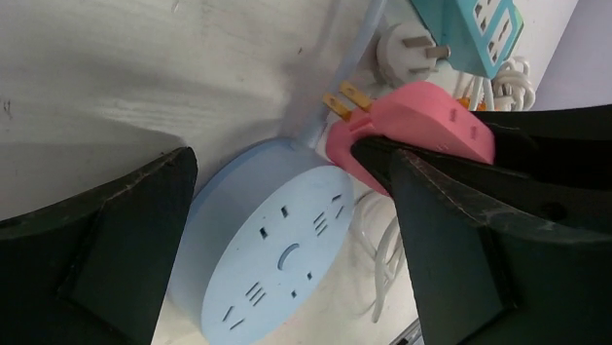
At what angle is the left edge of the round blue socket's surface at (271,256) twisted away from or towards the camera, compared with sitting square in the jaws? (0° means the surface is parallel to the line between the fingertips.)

46° towards the camera

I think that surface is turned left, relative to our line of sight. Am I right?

No

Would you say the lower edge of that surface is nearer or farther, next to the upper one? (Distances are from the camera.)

Farther

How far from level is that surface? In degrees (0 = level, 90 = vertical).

1°

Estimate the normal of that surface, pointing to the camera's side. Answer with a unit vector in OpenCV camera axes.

x=0.71, y=0.45, z=-0.53

